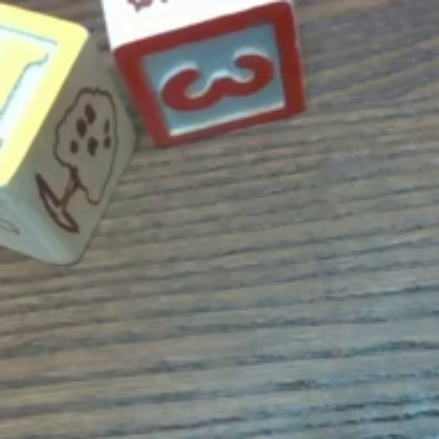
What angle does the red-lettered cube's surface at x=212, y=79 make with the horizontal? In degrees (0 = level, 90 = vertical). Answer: 90 degrees
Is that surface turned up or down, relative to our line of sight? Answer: down
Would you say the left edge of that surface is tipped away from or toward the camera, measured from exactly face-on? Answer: toward the camera
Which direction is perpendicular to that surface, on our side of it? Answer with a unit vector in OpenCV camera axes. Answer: x=0.17, y=0.85, z=-0.49
